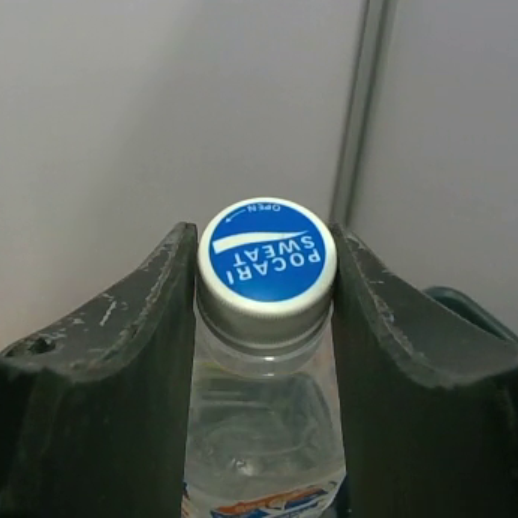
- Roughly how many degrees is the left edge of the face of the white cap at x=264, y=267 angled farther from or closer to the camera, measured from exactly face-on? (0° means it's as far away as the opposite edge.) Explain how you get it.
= Normal (right, down, forward): [0.04, -0.50, -0.86]
Result: 3 degrees closer to the camera
